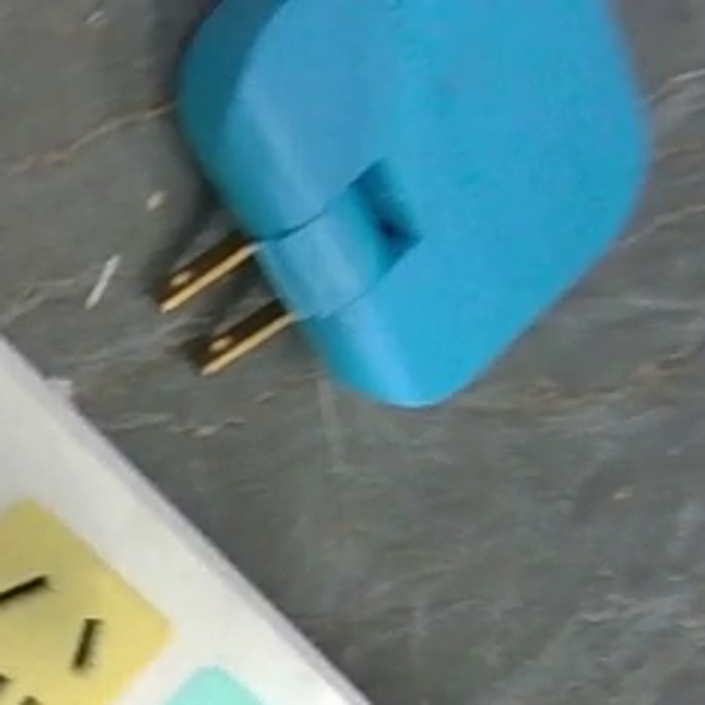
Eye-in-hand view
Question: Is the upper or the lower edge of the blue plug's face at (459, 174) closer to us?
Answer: Upper

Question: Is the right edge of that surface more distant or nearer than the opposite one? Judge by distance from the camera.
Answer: More distant

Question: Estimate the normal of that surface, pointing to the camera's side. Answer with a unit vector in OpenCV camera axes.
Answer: x=0.59, y=0.23, z=-0.78

